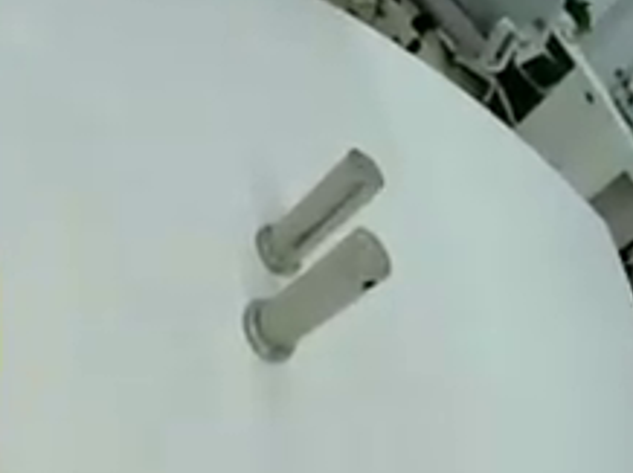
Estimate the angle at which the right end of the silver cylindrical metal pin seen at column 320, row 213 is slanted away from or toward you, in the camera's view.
31 degrees toward
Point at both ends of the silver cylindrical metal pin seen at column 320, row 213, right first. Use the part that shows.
column 374, row 163 and column 264, row 262
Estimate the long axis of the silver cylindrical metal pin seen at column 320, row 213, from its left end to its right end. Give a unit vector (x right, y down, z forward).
x=0.66, y=-0.53, z=-0.53
